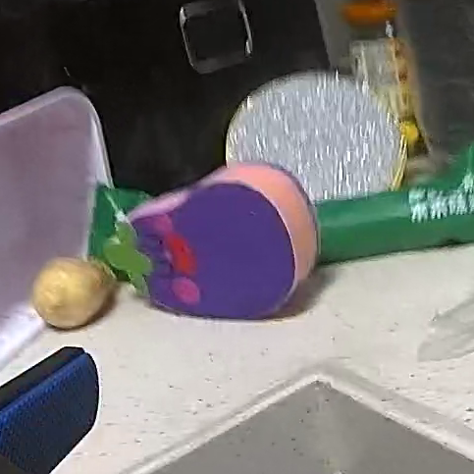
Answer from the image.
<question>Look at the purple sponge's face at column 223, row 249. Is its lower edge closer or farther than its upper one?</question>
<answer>Farther</answer>
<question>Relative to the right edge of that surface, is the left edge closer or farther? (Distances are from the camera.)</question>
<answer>Farther</answer>
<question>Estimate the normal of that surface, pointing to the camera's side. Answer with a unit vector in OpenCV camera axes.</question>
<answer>x=-0.48, y=0.40, z=-0.78</answer>
